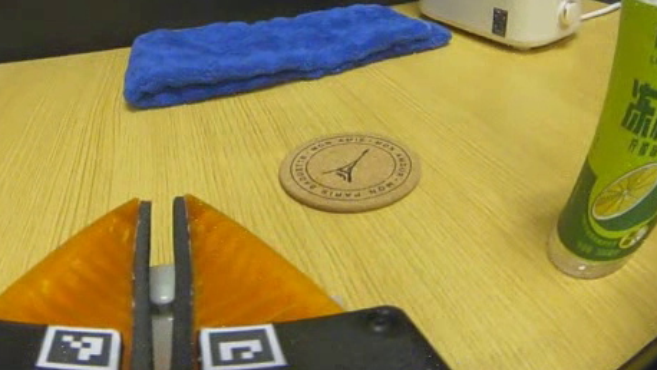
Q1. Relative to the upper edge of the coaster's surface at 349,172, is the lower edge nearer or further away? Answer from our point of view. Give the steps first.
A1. Normal (right, down, forward): x=0.02, y=-0.78, z=-0.62
Result: Nearer.

